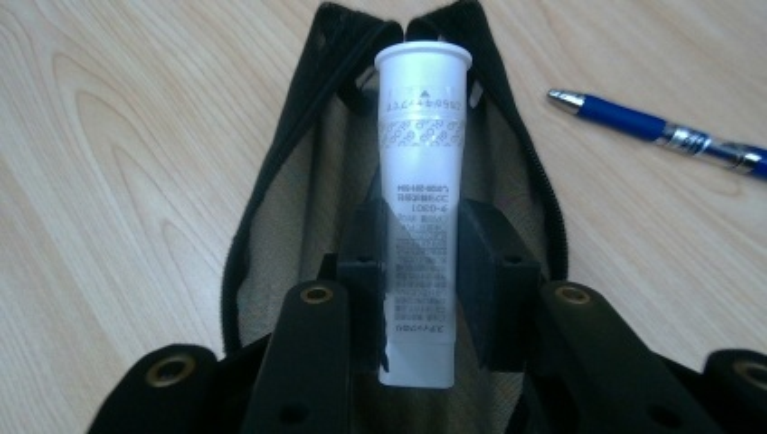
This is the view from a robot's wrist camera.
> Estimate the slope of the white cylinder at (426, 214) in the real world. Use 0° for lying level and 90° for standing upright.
16 deg.
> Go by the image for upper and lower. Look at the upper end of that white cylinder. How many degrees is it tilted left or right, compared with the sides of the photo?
0 deg.
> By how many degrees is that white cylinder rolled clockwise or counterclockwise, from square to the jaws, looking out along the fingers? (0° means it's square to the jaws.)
1 deg counterclockwise.
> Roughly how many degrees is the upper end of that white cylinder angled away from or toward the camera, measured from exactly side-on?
2 deg toward.
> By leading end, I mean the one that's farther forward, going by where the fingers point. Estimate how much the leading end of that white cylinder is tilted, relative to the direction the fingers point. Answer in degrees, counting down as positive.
-75
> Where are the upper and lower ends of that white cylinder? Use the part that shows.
(425, 41) and (427, 386)
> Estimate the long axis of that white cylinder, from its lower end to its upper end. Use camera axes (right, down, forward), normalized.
x=-0.01, y=-1.00, z=-0.04
